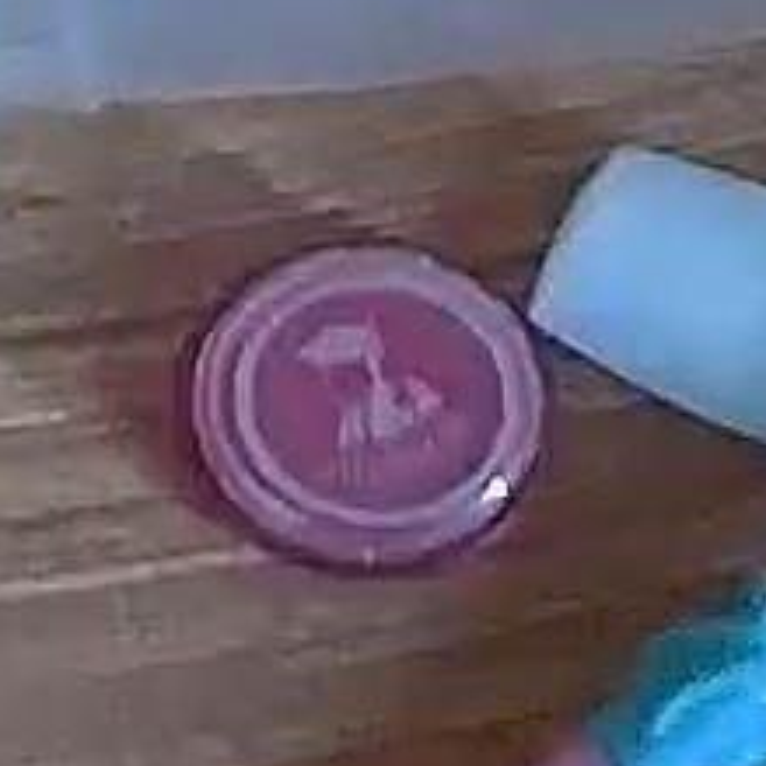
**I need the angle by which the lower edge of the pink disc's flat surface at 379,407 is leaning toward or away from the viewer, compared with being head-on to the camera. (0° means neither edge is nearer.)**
3 degrees toward

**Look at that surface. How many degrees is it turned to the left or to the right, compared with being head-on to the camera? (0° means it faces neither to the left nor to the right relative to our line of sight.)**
6 degrees right

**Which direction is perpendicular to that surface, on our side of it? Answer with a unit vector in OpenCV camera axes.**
[0.10, -0.07, -0.99]

